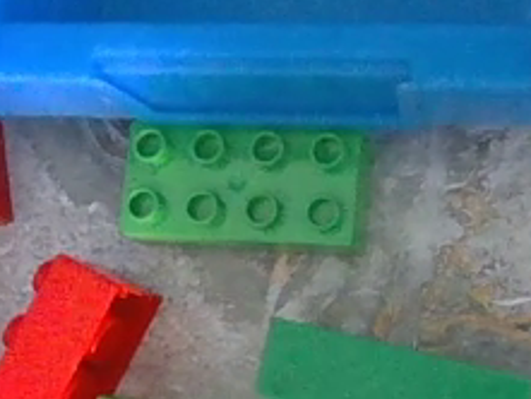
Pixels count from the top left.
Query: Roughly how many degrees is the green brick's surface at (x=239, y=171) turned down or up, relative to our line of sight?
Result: 11 deg up
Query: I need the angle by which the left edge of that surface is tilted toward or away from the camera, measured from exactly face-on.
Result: 16 deg away
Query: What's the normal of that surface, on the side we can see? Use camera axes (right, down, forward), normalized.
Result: x=-0.24, y=-0.16, z=-0.96
